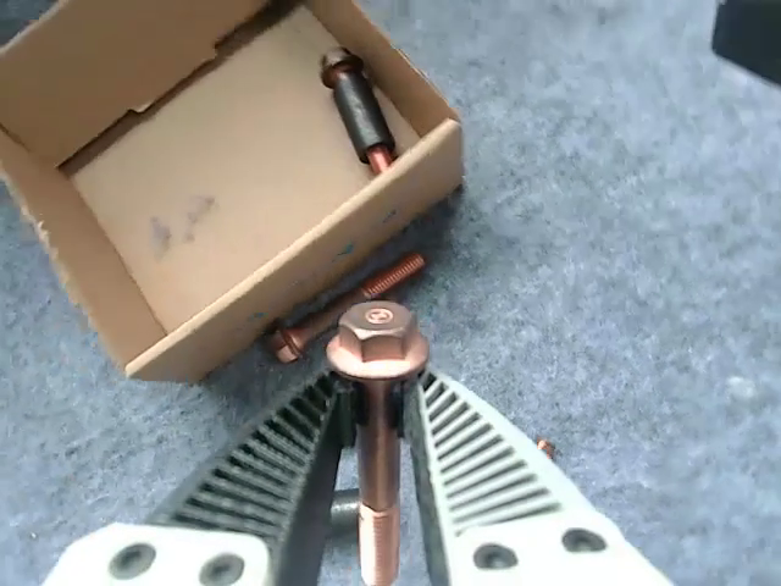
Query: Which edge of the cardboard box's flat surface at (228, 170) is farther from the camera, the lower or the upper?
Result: The upper edge
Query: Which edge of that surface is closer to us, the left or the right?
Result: The right edge
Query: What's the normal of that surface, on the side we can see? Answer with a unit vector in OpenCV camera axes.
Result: (-0.14, -0.20, -0.97)
